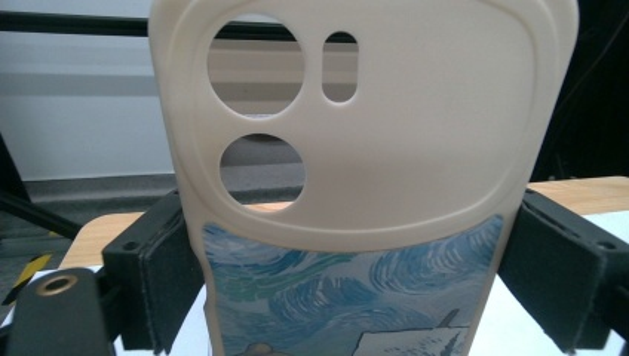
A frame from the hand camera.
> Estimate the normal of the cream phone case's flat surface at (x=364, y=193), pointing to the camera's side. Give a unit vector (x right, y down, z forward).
x=0.05, y=0.35, z=-0.94
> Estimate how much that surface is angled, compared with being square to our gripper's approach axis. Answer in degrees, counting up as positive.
-3
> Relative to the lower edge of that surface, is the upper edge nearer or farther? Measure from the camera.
Nearer
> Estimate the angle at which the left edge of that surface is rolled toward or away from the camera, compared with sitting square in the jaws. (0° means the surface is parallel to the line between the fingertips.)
Toward by 3°
